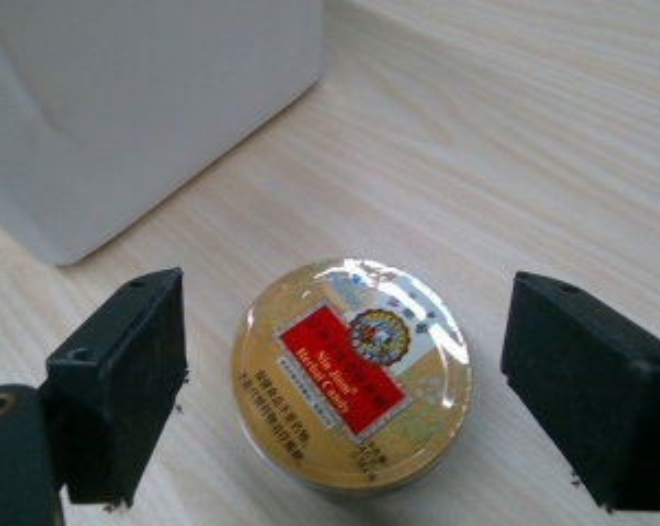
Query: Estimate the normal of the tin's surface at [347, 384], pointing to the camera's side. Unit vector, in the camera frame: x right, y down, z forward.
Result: [0.00, -0.53, -0.85]
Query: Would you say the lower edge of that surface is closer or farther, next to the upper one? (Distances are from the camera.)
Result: closer
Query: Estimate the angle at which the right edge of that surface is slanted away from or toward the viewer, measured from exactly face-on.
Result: 2° away
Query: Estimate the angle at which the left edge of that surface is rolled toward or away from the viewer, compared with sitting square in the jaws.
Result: 4° away
